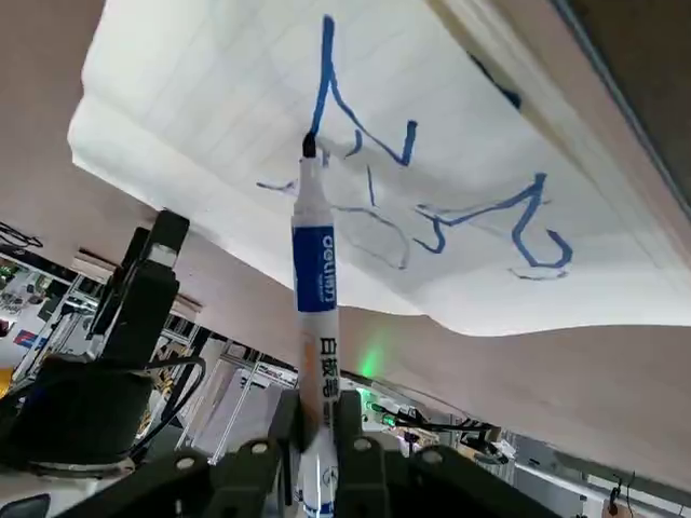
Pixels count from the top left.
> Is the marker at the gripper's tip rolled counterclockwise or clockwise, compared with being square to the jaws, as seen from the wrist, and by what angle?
Counterclockwise by 1°.
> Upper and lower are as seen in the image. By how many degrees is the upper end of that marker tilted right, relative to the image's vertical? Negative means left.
-2
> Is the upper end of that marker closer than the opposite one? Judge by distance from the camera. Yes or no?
Yes.
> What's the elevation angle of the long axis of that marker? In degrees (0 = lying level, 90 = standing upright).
55°.
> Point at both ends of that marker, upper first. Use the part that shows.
(309,133) and (324,516)
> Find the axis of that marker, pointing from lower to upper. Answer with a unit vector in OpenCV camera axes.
[-0.03, -1.00, -0.08]
